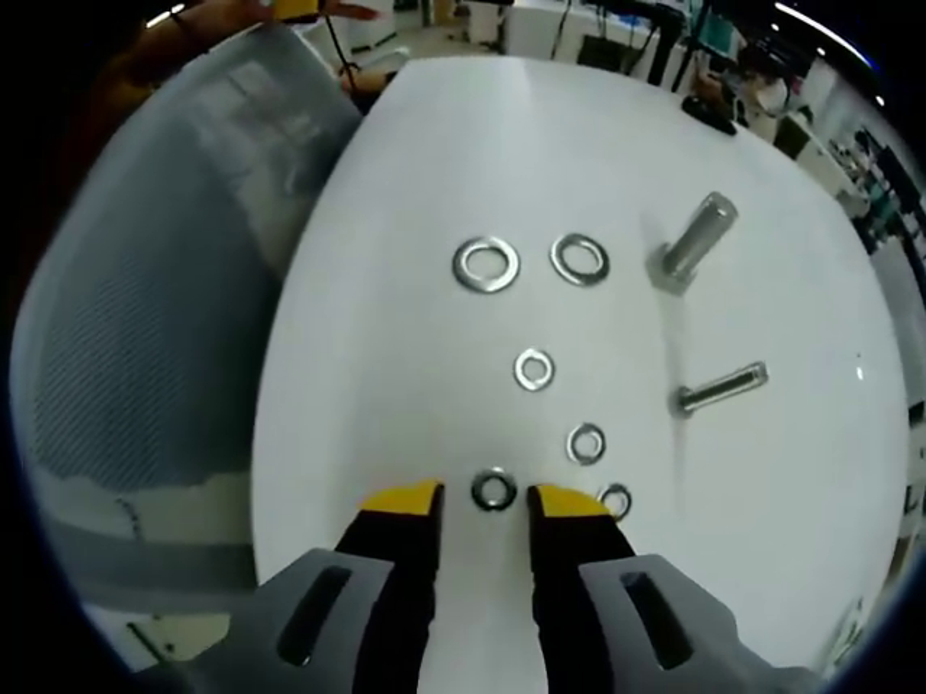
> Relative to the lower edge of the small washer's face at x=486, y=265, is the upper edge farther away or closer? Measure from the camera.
Farther away
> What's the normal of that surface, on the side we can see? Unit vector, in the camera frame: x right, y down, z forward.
[-0.05, -0.36, -0.93]
